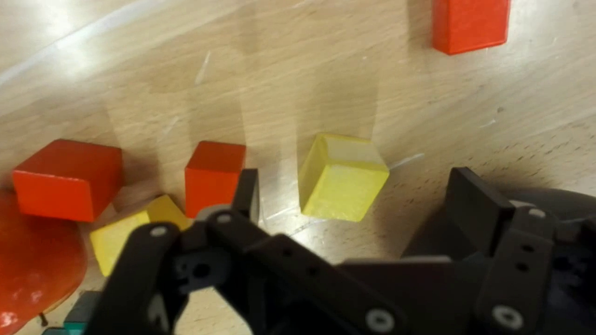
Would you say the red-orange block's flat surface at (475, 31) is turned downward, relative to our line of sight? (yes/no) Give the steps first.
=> Normal (right, down, forward): x=-0.04, y=0.55, z=-0.83
Result: yes
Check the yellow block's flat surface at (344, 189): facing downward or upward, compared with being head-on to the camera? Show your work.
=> Normal (right, down, forward): x=0.00, y=0.51, z=-0.86
Result: downward
